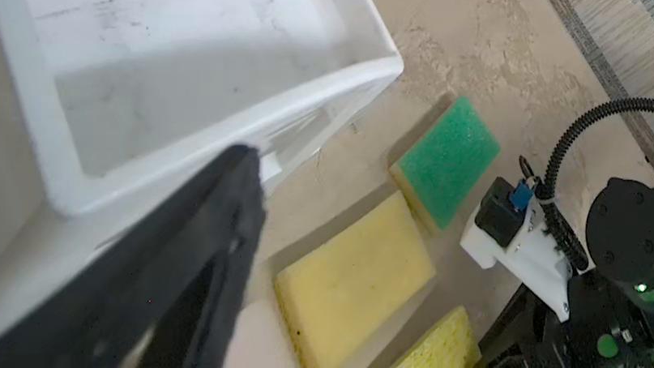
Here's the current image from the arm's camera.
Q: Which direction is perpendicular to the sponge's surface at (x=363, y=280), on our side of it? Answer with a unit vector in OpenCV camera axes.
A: [0.47, -0.34, -0.81]
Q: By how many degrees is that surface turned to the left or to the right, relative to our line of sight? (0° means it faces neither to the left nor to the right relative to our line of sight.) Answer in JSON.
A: {"direction": "right", "degrees": 32}
